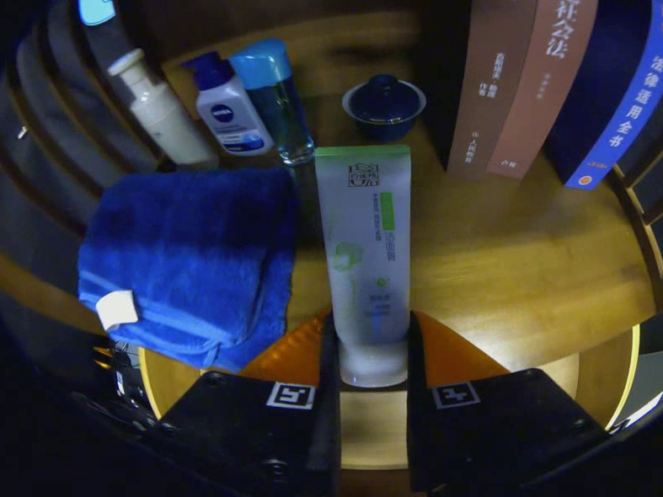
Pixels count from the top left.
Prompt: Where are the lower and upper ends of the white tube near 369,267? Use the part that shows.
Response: 375,387 and 364,145

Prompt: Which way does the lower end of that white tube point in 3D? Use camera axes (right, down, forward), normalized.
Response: [0.06, 0.96, 0.29]

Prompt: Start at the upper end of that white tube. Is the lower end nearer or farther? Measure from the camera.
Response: Farther.

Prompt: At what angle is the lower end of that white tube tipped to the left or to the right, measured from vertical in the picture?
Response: To the right by 3 degrees.

